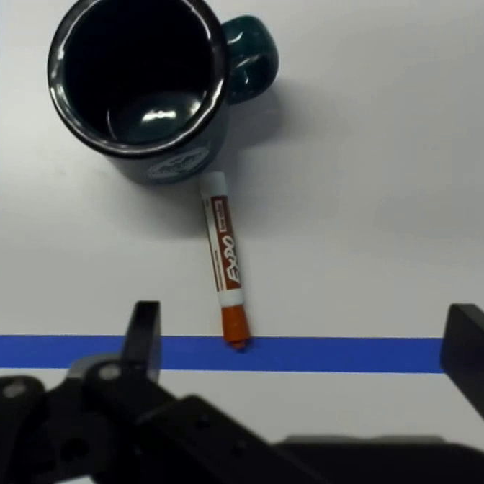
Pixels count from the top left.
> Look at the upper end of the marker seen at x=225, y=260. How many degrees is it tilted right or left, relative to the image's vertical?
8° left
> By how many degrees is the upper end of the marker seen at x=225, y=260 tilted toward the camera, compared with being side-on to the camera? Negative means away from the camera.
-7
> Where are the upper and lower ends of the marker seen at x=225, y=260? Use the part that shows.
x=212, y=171 and x=237, y=349
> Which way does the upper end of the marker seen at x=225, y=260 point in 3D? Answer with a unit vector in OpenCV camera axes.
(-0.15, -0.98, 0.16)
